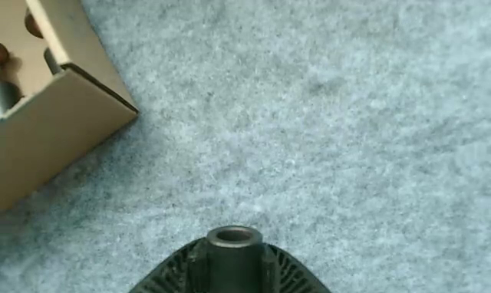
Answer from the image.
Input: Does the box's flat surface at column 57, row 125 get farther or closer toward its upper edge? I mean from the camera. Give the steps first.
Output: Normal (right, down, forward): [0.55, 0.78, -0.31]
Result: Closer
